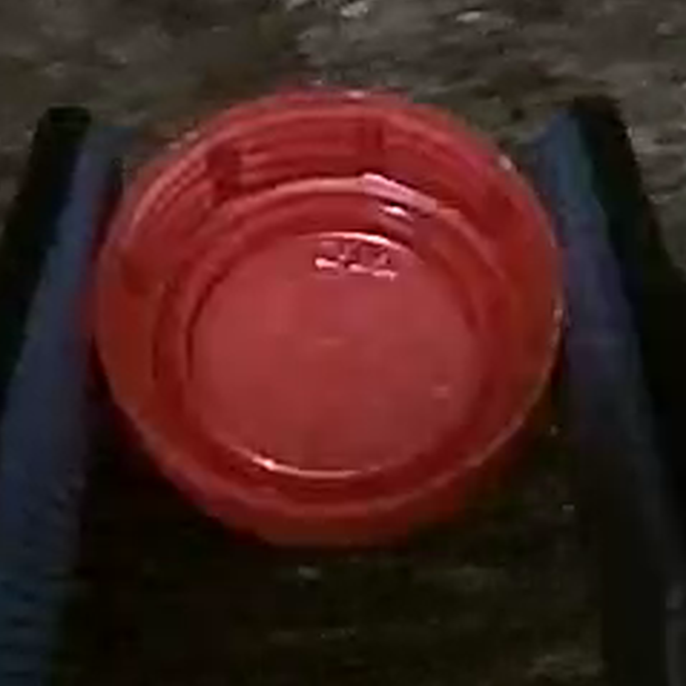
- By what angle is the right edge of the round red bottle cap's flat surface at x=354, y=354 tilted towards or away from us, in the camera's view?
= 1° towards
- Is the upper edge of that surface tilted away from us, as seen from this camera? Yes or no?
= Yes
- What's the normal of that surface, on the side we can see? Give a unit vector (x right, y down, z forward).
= x=-0.02, y=-0.22, z=-0.97
